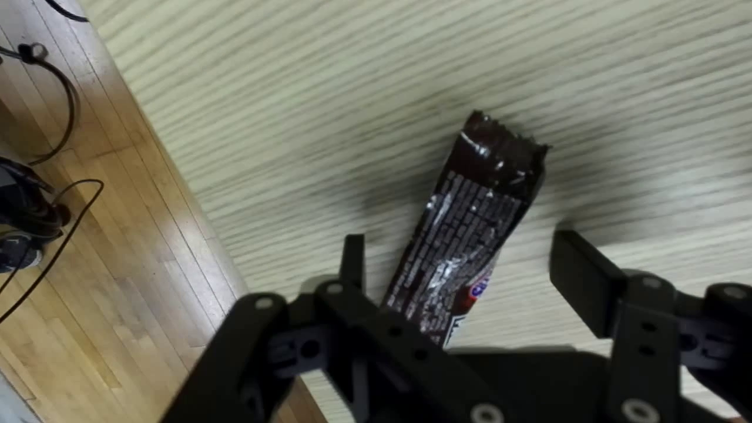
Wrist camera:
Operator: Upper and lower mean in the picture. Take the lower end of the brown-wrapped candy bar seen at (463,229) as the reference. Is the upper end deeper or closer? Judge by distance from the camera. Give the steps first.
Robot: Ends: upper (513,123); lower (414,333)
Axis, lower to upper (right, down, forward): x=0.31, y=-0.85, z=-0.42
Result: closer
